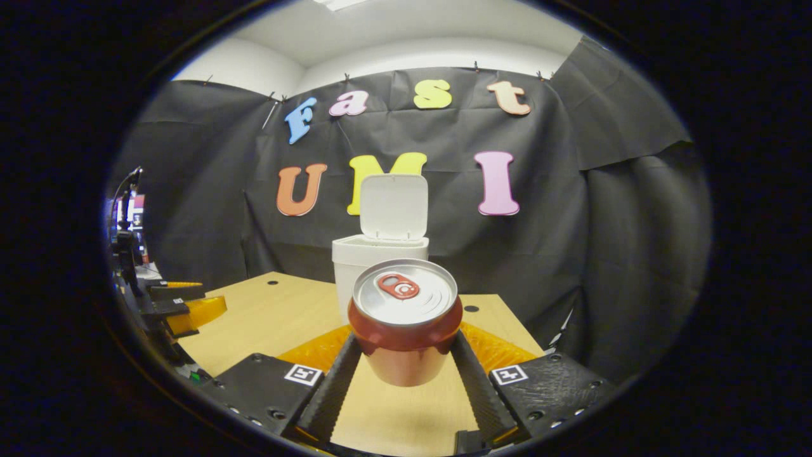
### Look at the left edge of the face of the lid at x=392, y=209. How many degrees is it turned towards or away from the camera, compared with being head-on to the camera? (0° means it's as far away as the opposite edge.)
13° away.

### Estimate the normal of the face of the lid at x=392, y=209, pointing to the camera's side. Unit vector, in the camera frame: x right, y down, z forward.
[-0.15, 0.15, -0.98]

